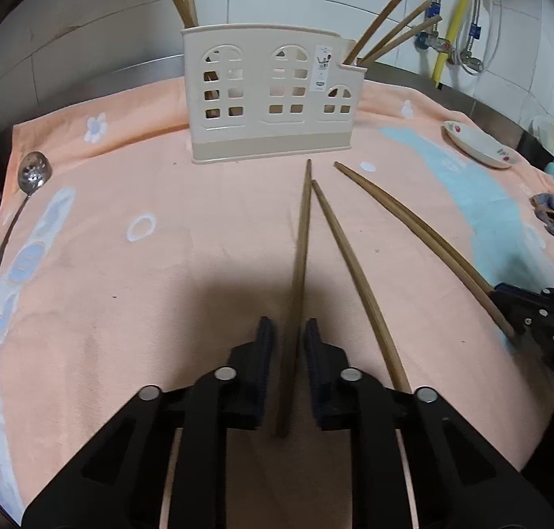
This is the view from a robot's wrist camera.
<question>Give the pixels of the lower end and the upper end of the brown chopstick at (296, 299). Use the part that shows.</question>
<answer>(281, 438) and (309, 159)</answer>
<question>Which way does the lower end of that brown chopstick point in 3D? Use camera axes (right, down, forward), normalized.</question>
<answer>x=-0.13, y=0.77, z=-0.63</answer>
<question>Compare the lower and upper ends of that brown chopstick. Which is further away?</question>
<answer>Upper.</answer>
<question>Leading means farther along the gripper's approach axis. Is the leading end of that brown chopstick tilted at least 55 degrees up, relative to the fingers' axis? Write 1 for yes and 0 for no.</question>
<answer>0</answer>
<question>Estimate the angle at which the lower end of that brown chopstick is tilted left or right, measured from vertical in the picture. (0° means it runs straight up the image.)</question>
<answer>6 degrees left.</answer>
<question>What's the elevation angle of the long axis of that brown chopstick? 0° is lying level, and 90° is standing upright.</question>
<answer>0 degrees.</answer>
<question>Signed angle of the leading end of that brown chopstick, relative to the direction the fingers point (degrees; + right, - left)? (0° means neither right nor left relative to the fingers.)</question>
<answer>8</answer>
